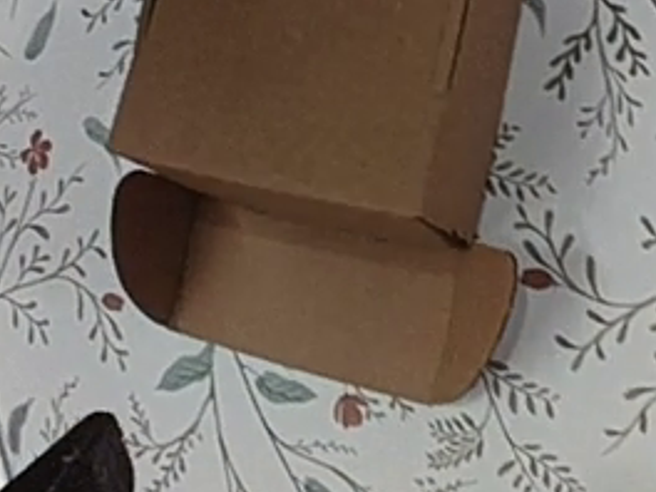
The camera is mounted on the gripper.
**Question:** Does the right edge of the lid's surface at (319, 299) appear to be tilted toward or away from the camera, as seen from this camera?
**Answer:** toward the camera

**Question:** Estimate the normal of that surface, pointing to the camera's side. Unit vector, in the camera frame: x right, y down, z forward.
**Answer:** x=-0.39, y=-0.09, z=-0.92

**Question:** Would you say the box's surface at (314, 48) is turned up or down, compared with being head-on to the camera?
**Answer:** up

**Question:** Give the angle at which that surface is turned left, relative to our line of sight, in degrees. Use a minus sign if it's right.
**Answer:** 23

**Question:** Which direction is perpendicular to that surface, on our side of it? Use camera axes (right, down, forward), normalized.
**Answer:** x=-0.36, y=-0.12, z=-0.92

